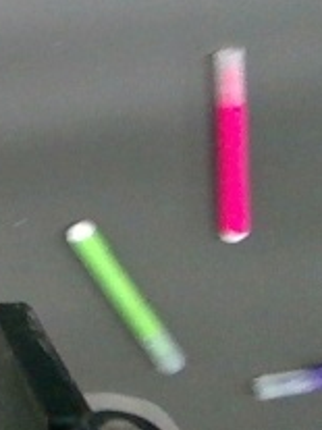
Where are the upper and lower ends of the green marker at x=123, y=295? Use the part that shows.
x=73, y=225 and x=177, y=372
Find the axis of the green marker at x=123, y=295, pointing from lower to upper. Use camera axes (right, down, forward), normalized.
[-0.44, -0.71, -0.56]
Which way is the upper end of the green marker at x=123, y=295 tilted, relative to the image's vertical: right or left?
left
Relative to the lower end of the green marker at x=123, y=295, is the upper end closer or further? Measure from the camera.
closer
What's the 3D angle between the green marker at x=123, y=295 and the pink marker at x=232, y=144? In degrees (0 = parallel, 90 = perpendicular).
29°
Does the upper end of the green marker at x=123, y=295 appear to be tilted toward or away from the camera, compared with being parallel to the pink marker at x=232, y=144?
toward the camera
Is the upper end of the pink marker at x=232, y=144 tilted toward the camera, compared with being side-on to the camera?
yep
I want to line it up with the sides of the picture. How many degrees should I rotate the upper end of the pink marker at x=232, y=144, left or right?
turn it right by 2°
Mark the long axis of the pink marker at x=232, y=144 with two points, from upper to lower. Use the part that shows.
x=229, y=48 and x=234, y=242
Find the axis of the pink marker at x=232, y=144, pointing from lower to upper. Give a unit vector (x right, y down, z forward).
[-0.01, -0.92, -0.39]
